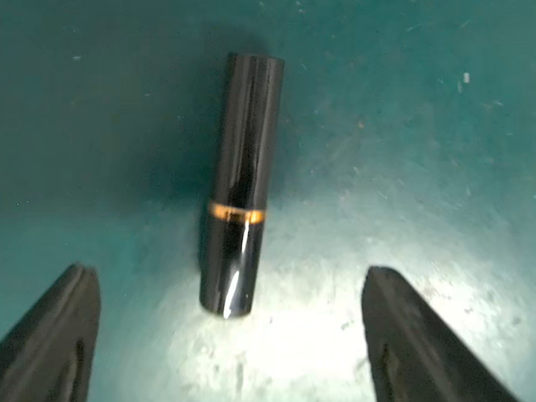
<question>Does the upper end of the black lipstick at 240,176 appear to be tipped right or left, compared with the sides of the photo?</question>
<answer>Right.</answer>
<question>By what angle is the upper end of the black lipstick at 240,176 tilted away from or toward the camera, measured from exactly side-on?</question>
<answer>11° toward the camera.</answer>
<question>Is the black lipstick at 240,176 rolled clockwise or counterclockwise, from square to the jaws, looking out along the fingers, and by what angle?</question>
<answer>11° clockwise.</answer>
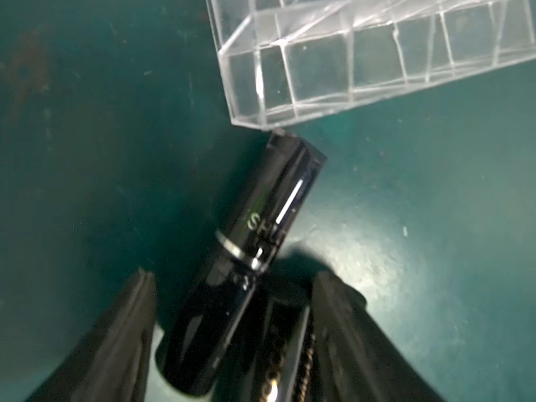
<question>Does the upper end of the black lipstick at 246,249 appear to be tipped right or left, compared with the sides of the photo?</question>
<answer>Right.</answer>
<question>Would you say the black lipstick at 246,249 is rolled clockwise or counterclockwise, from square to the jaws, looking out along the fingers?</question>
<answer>Clockwise.</answer>
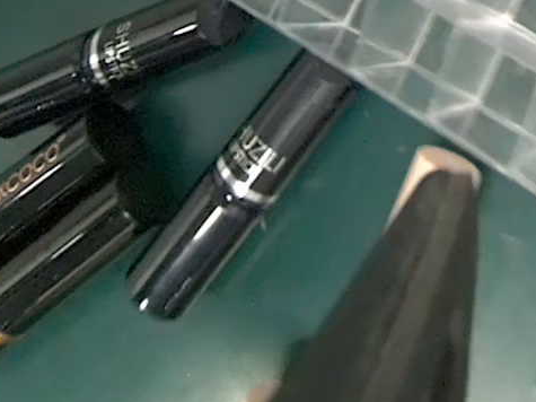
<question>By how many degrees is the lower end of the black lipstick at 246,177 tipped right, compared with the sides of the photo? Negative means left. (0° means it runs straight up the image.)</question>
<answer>-37</answer>
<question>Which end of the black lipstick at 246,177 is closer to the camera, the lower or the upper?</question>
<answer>The upper end.</answer>
